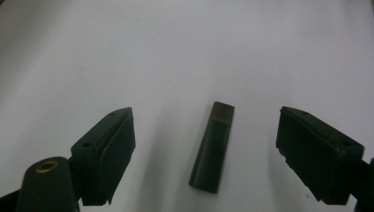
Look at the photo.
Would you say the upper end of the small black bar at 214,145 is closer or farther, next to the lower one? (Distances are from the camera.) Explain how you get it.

Ends: upper 225,104; lower 202,190
Axis, lower to upper (right, down, forward): x=0.32, y=-0.85, z=0.42
Result: farther

